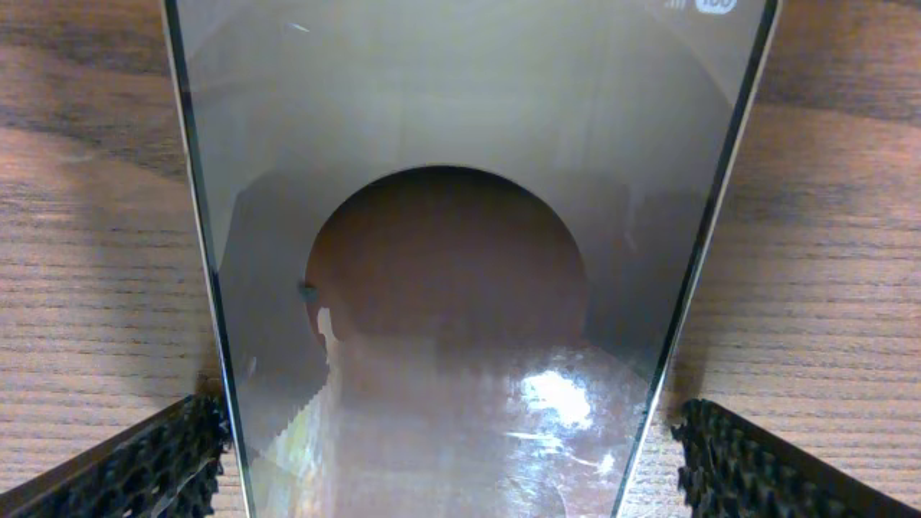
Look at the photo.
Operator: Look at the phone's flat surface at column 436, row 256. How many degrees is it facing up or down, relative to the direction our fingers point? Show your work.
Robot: Normal (right, down, forward): (0.02, 0.40, -0.92)
Fingers: (0.01, -0.44, 0.90)
Result: 2 degrees up
